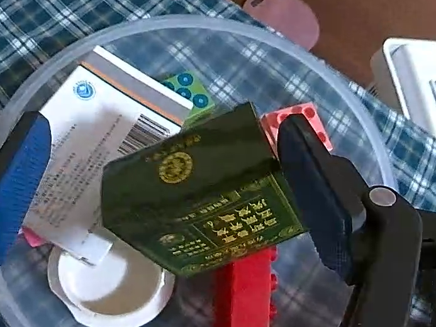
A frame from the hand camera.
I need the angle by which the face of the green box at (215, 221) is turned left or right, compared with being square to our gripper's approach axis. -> 3 degrees right.
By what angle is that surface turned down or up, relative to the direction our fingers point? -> 12 degrees down.
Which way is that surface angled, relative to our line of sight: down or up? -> Down.
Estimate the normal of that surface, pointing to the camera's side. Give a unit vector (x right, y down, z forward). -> (0.18, 0.75, -0.63)
